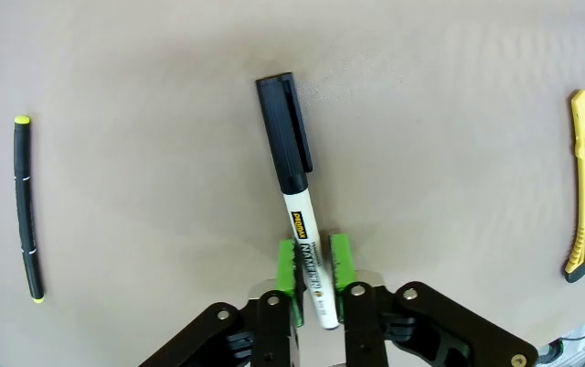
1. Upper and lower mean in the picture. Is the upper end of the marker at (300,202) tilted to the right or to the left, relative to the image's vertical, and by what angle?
13 deg left
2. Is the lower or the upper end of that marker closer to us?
Upper
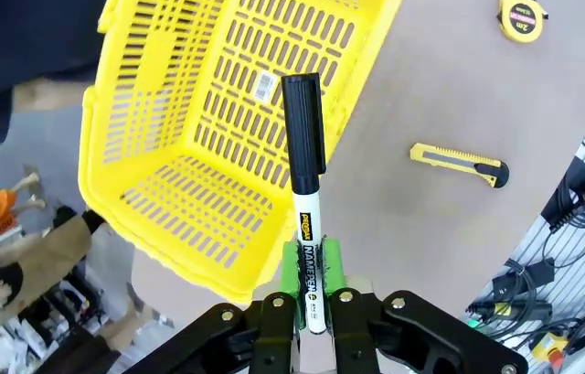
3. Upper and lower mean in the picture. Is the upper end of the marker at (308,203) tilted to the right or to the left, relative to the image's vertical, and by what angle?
2 deg left
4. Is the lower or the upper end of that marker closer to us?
Upper
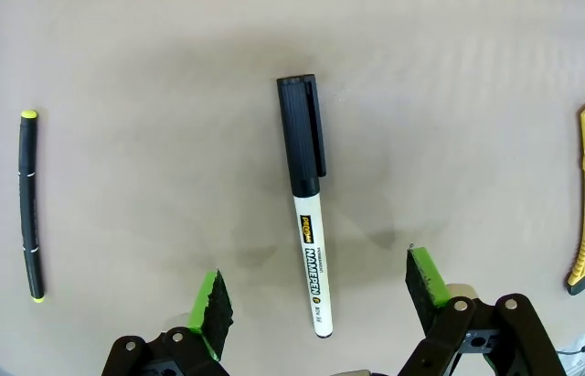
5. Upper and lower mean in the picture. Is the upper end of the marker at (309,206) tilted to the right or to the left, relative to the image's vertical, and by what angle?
6 deg left
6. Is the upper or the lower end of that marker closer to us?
Upper
